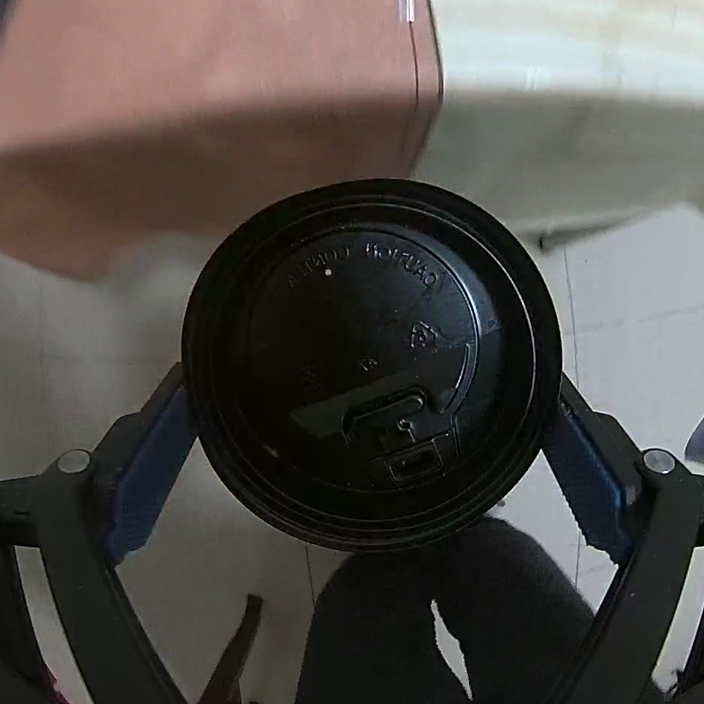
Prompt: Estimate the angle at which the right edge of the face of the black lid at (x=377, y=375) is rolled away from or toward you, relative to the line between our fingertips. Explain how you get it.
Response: Normal (right, down, forward): [-0.05, 0.07, -1.00]
Line between the fingertips: [1.00, 0.01, -0.01]
Result: 2° toward.

